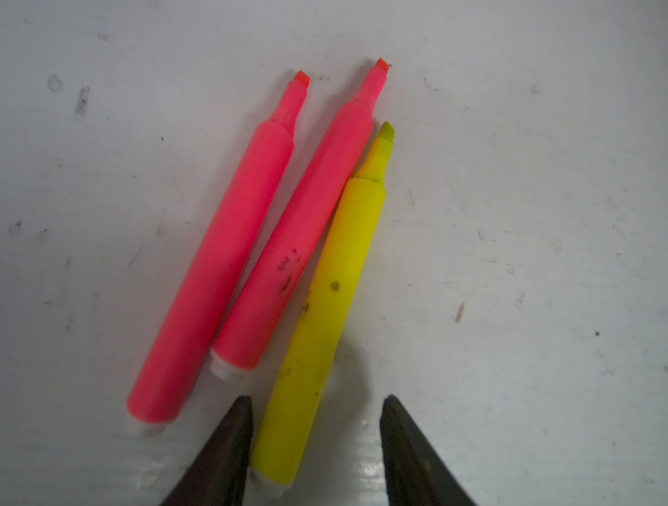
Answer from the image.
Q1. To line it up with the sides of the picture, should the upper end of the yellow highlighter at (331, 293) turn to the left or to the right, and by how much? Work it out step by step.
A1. Ends: upper (389, 123); lower (263, 491)
Result: turn it 19 deg to the left

